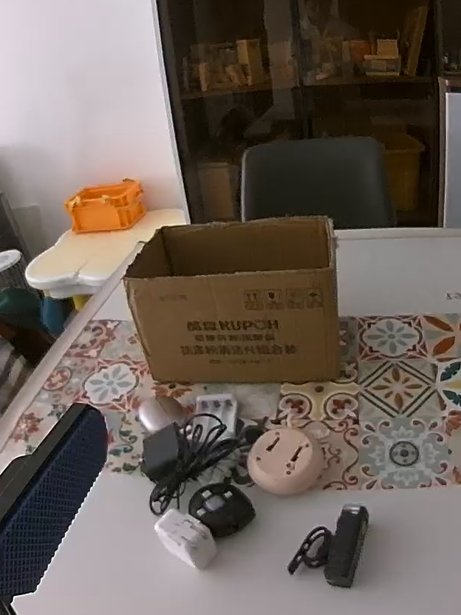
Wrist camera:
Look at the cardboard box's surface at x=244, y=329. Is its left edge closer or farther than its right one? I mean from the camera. Farther
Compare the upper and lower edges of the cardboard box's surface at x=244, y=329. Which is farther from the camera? The lower edge
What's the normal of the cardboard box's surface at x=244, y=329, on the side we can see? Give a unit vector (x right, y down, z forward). x=-0.18, y=0.55, z=-0.82
